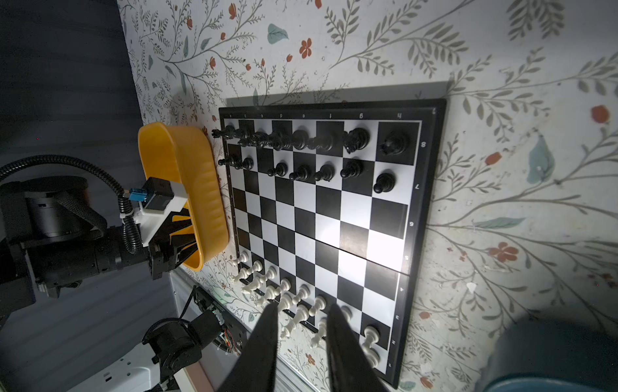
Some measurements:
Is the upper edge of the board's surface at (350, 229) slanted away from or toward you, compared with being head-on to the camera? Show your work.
Normal (right, down, forward): [-0.59, 0.28, -0.76]
Result: Toward
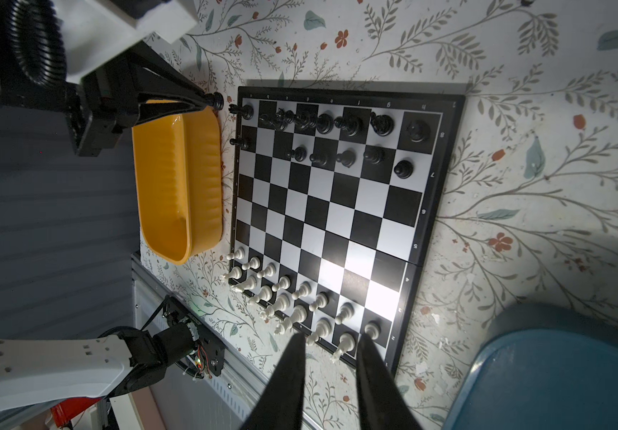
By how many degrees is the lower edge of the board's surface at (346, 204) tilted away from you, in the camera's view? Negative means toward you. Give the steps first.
Normal (right, down, forward): [-0.60, 0.15, -0.78]
Result: 7
